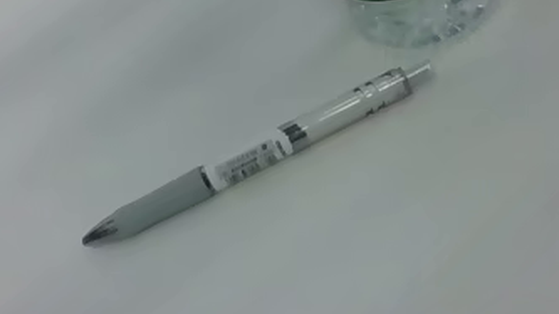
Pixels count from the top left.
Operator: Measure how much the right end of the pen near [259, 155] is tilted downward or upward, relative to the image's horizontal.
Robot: 27 degrees upward.
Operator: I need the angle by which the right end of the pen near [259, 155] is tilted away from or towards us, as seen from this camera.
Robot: 8 degrees towards us.
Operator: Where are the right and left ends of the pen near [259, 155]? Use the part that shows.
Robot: [432, 67] and [84, 244]
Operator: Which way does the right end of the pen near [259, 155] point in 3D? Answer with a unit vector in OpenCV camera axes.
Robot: x=0.88, y=-0.45, z=-0.12
